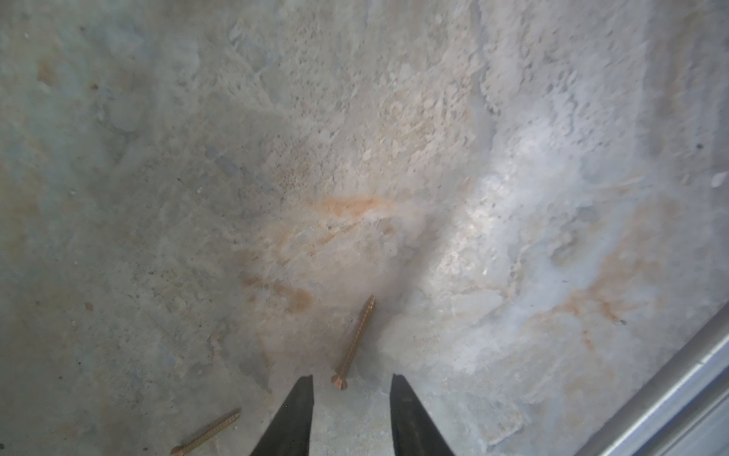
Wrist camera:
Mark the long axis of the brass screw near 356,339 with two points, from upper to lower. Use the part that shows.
374,295 and 336,388

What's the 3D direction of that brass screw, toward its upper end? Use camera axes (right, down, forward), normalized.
(0.37, -0.92, -0.13)

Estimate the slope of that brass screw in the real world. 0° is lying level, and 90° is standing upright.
0 degrees

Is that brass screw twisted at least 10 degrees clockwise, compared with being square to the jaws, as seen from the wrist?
Yes

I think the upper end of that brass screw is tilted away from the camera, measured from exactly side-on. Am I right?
No

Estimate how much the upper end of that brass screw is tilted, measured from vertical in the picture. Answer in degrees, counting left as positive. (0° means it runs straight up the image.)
-22

